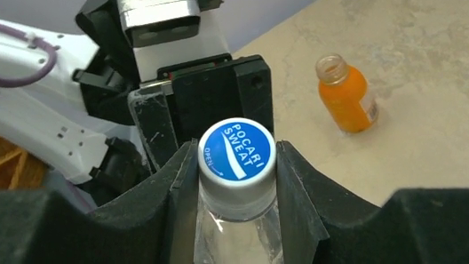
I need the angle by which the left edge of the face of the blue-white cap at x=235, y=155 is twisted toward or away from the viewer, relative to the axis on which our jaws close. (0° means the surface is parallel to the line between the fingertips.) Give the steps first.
Normal (right, down, forward): (-0.06, -0.57, -0.82)
Line between the fingertips: (1.00, 0.00, -0.01)
Result: 3 degrees away.
